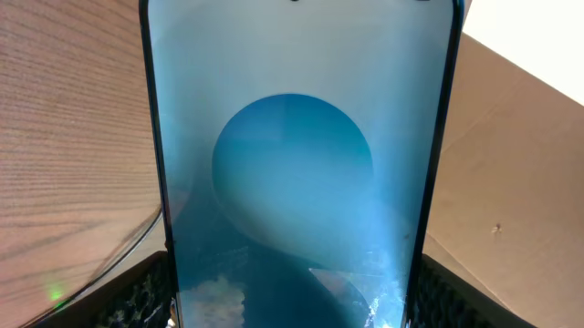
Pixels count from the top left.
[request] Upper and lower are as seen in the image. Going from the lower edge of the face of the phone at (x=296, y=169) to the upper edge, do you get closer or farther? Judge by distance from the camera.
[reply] closer
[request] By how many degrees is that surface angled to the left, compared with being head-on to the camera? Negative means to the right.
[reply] 5
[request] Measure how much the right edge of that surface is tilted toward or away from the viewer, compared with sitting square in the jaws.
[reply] 5° toward the viewer
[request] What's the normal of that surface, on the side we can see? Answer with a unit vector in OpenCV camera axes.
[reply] x=-0.10, y=0.31, z=-0.95
